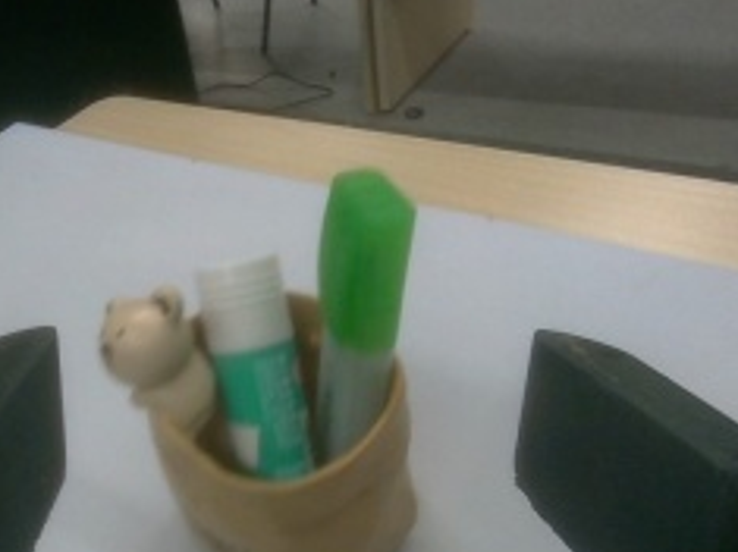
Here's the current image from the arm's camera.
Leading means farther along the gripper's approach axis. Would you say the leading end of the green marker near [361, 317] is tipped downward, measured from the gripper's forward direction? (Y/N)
Y
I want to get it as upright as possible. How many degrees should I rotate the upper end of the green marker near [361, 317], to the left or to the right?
turn it left by 9 degrees
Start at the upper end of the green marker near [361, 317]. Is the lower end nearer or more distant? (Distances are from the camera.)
more distant
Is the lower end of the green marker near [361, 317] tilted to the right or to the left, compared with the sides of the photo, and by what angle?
left by 6 degrees
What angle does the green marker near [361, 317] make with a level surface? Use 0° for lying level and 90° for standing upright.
78 degrees
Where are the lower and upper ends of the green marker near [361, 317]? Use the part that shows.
[345, 462] and [376, 170]
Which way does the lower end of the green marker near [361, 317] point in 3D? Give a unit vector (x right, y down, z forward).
(-0.09, 0.85, 0.52)
